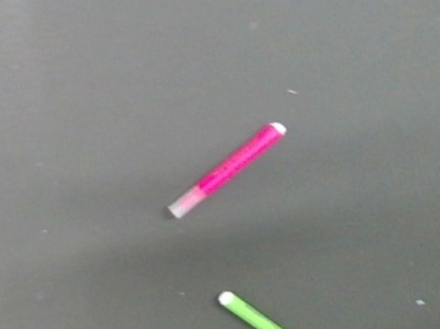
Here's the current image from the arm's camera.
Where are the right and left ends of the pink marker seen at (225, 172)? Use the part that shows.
(282, 125) and (171, 215)
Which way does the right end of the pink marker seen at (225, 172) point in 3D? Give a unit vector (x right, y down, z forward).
(0.75, -0.64, 0.15)
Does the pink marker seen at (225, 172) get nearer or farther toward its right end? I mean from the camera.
farther
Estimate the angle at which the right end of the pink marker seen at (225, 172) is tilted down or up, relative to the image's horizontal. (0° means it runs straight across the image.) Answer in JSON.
{"direction": "up", "degrees": 39}
